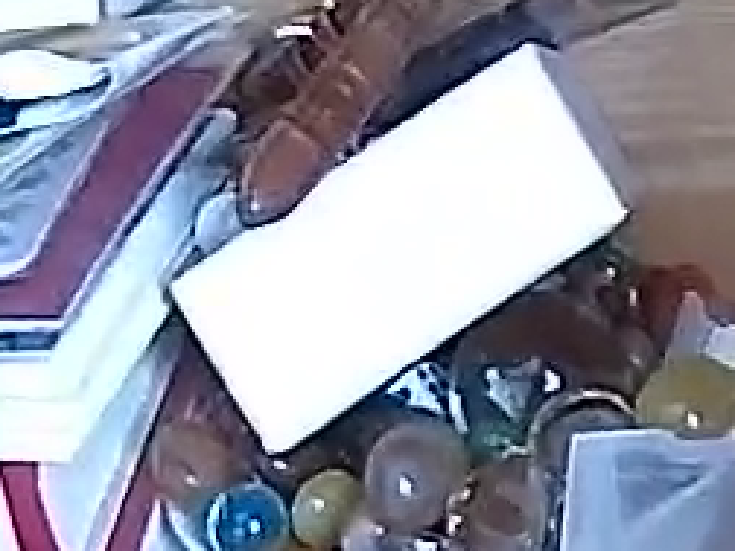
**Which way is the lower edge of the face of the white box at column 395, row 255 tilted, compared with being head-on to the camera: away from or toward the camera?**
away

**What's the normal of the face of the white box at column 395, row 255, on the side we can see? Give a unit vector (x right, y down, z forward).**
[-0.14, 0.18, -0.97]

